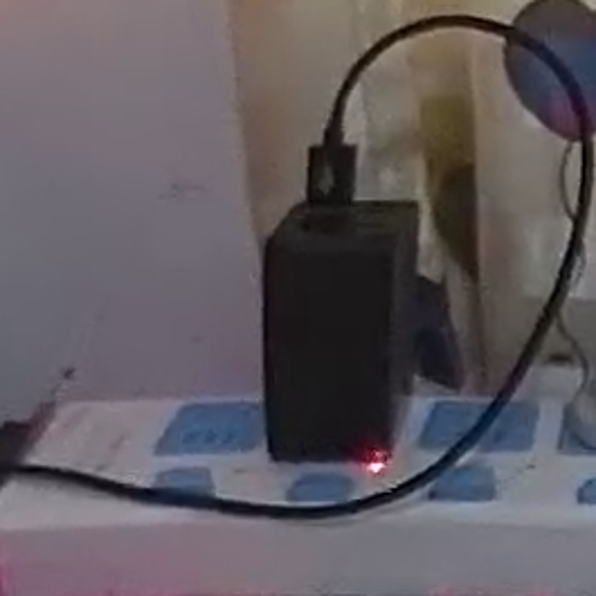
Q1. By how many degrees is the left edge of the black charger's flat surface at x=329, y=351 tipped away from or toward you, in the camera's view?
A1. 7 degrees away from me

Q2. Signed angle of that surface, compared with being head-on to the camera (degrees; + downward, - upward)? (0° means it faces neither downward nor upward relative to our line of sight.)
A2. 22

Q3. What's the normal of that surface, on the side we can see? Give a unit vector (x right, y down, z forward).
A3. [-0.15, 0.34, -0.93]

